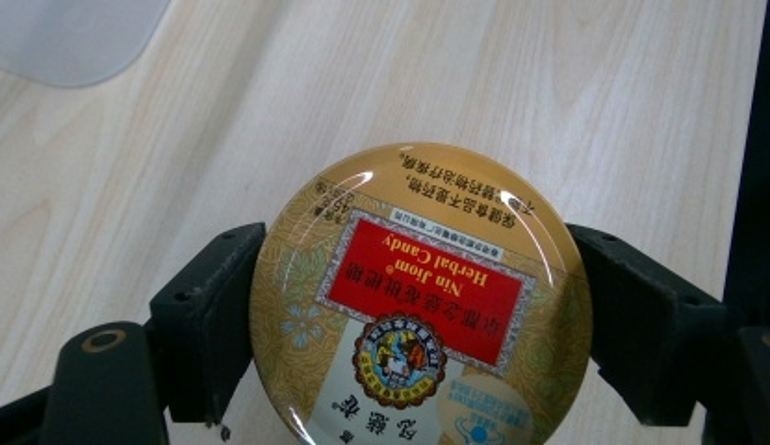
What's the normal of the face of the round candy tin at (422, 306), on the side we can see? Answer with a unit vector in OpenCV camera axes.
(0.00, -0.11, -0.99)
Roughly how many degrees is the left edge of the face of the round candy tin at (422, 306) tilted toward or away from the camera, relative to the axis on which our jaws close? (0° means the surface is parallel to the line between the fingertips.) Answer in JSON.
{"direction": "away", "degrees": 1}
